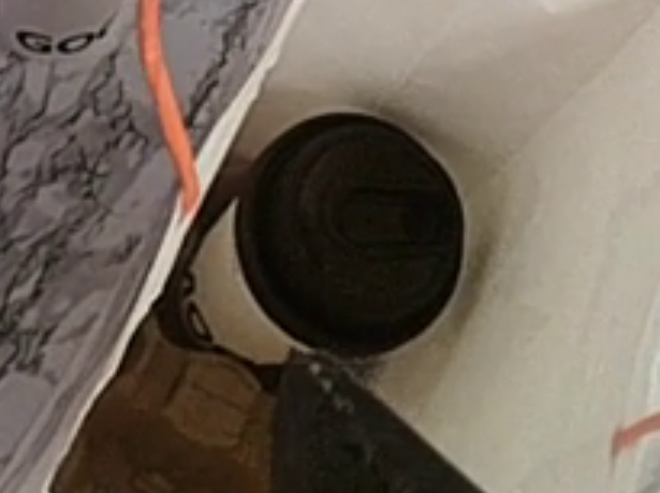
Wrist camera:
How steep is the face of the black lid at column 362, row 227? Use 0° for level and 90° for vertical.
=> 6°
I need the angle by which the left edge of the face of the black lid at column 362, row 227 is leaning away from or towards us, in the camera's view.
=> 24° towards us
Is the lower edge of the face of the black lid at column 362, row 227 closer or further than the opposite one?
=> Closer
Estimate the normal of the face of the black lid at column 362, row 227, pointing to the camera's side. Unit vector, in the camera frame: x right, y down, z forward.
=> (0.37, -0.23, -0.90)
